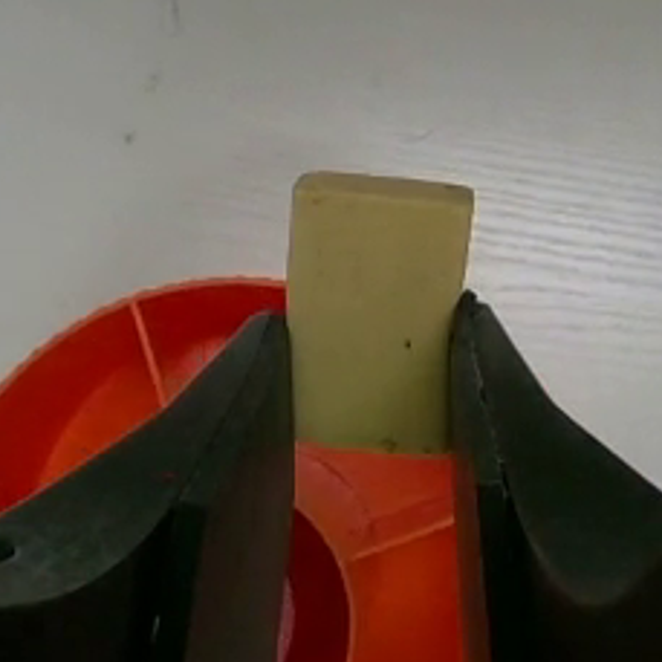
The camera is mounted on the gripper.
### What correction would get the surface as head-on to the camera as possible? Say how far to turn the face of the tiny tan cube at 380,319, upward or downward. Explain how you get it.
Normal (right, down, forward): (-0.05, 0.20, -0.98)
Result: Turn it up by 11°

